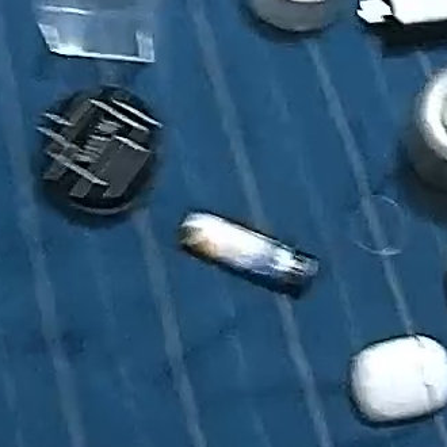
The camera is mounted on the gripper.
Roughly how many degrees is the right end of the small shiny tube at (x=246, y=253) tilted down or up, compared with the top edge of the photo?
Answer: down by 23°
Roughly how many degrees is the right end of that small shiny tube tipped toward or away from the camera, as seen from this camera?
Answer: toward the camera by 4°
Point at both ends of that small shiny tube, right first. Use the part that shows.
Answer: (x=313, y=281) and (x=179, y=224)
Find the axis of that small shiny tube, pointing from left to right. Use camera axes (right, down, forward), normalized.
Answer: [0.91, 0.40, -0.11]
